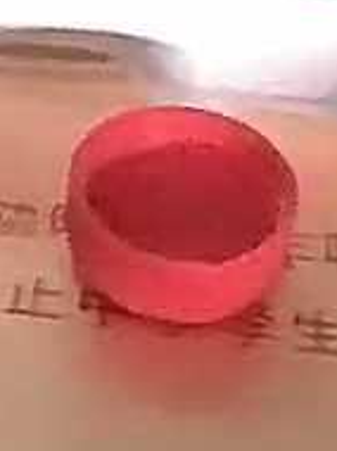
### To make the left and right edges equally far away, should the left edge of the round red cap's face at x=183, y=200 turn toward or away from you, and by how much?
turn it toward me by 2°

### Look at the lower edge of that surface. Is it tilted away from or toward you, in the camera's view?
toward me

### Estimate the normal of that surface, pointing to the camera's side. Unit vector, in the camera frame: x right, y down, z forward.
(-0.03, -0.57, -0.82)

